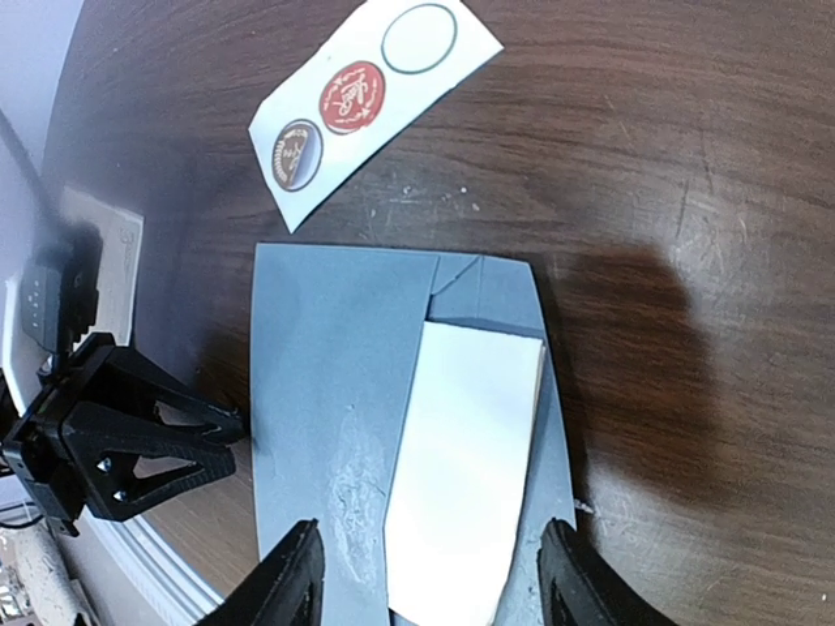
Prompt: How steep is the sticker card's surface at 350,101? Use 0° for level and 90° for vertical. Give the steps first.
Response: Normal (right, down, forward): (-0.49, 0.06, -0.87)
Up: (-0.49, 0.05, -0.87)
Result: 0 degrees.

